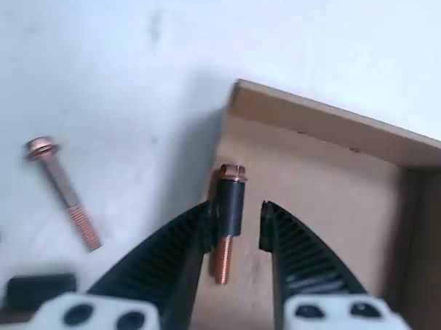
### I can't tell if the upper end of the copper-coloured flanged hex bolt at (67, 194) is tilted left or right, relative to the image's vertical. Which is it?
Left.

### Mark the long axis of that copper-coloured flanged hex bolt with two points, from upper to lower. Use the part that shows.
(36, 138) and (97, 248)

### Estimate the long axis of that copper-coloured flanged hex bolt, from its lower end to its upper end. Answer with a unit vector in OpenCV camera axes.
[-0.47, -0.88, -0.02]

